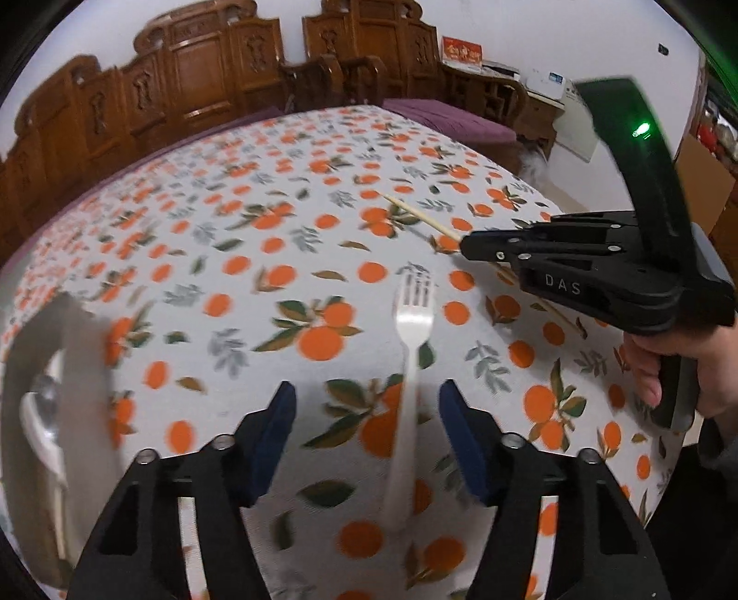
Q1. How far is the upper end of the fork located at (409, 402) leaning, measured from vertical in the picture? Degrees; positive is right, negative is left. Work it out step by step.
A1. Ends: upper (419, 270); lower (391, 531)
Result: 6

